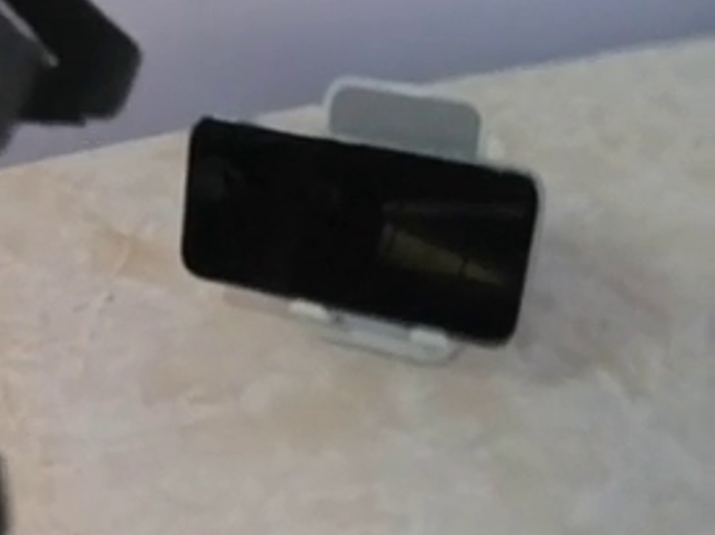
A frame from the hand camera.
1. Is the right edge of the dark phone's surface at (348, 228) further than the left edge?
no
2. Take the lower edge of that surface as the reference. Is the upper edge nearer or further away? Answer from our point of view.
nearer
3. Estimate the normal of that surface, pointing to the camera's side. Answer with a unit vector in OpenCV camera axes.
x=-0.34, y=0.26, z=-0.90
